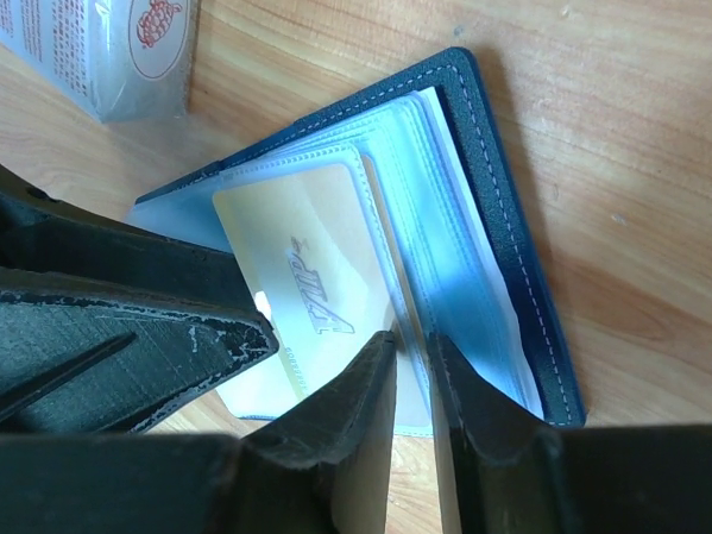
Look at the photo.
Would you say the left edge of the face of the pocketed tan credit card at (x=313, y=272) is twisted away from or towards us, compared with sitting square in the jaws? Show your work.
Normal (right, down, forward): [-0.52, 0.36, -0.77]
Line between the fingertips: [0.99, -0.01, -0.14]
Result: away

